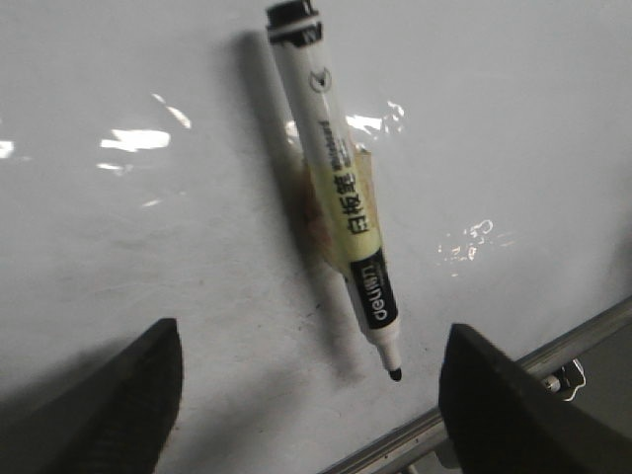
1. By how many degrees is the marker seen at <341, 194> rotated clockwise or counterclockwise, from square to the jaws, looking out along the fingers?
Counterclockwise by 20 degrees.
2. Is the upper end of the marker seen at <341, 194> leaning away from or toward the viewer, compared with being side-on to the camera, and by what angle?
Toward the viewer by 24 degrees.
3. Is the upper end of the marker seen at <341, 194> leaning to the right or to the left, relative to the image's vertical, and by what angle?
To the left by 17 degrees.
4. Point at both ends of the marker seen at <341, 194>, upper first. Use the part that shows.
<282, 2> and <398, 380>
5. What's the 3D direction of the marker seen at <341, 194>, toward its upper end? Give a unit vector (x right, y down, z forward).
x=-0.29, y=-0.86, z=-0.41
